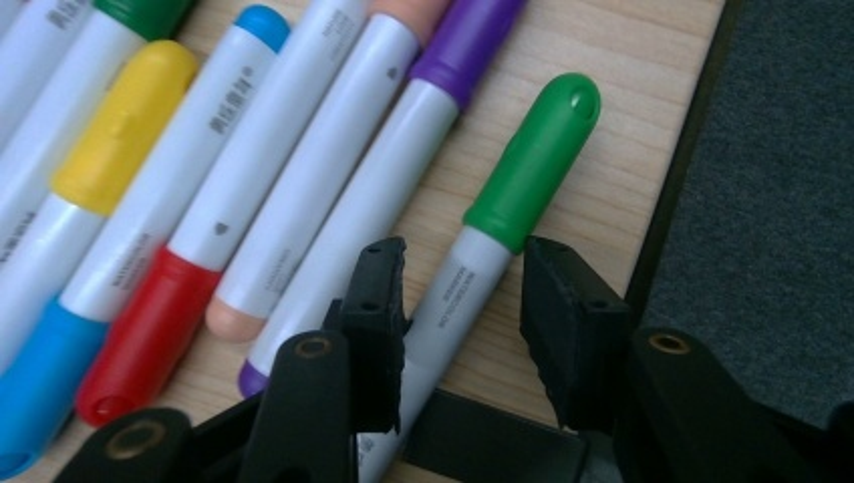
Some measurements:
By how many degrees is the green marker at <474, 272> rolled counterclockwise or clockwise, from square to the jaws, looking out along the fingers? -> Clockwise by 28°
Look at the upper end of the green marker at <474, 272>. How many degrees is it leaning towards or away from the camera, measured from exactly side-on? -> Towards by 5°
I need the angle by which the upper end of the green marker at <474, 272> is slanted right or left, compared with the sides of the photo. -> Right by 29°
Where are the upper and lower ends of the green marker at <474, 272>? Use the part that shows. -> <581, 74> and <365, 472>
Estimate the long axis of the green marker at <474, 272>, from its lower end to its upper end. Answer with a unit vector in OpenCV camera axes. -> (0.47, -0.88, -0.06)
